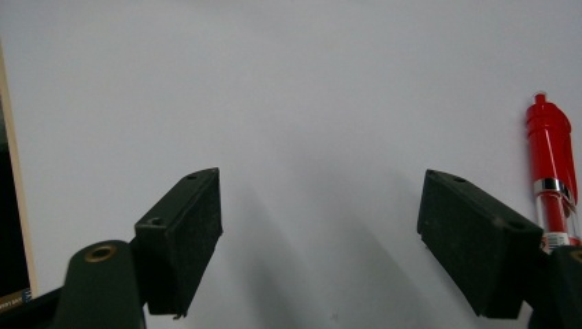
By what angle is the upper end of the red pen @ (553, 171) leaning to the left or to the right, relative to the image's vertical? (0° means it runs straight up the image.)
7 degrees left
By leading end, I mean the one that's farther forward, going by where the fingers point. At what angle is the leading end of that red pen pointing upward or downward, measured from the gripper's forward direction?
43 degrees up
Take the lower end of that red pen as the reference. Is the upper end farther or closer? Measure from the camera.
farther
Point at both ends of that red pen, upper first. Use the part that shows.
(544, 92) and (563, 254)
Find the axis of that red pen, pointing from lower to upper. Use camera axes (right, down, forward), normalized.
(0.32, -0.82, 0.47)
